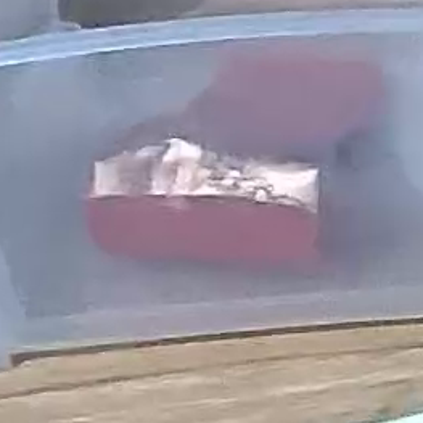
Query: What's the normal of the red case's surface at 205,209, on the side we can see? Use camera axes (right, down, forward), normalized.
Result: [0.00, 0.59, -0.81]
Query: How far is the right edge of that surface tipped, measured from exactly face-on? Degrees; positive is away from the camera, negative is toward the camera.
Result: 0
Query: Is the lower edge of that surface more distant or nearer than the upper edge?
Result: More distant
